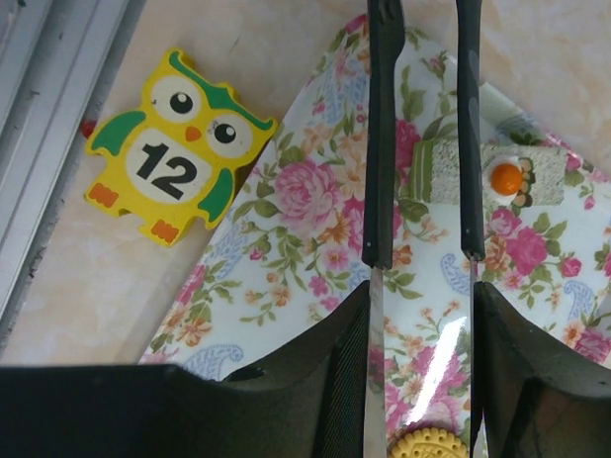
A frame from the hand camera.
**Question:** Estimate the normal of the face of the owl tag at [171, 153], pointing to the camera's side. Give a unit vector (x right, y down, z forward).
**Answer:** [0.01, 0.13, -0.99]

